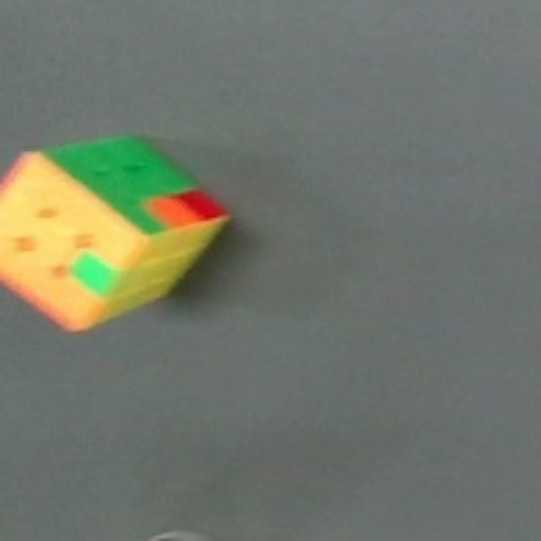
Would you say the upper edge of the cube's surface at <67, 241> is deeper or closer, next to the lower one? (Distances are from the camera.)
closer
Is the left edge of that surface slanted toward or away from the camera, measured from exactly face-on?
away from the camera
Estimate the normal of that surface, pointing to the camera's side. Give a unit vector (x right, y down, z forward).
[-0.50, 0.24, -0.83]
